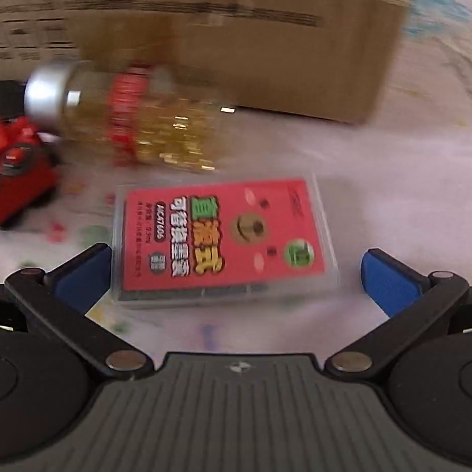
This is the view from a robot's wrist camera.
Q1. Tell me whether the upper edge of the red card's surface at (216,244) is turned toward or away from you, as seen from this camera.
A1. Away.

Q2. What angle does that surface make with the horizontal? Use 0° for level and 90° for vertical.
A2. 3 deg.

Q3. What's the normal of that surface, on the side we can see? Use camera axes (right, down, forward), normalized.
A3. (0.02, -0.35, -0.93)

